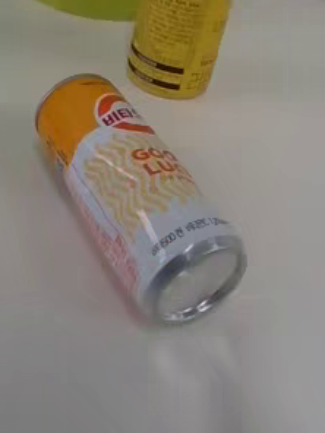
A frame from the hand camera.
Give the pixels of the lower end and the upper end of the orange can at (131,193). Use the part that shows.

(208,310) and (58,83)

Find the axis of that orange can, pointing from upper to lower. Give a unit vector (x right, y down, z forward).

x=0.48, y=0.70, z=-0.53

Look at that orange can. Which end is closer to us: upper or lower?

the lower end

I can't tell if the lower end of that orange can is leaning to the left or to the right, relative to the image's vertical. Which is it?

to the right

